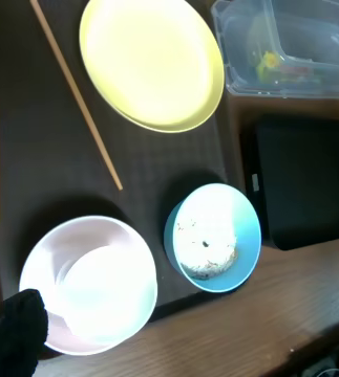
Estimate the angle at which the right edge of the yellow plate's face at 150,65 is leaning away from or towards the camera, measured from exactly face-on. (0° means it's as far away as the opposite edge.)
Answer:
27° away
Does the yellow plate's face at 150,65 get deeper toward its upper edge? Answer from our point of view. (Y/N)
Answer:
Y
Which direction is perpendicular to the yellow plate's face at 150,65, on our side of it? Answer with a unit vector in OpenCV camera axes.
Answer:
(0.46, -0.11, -0.88)
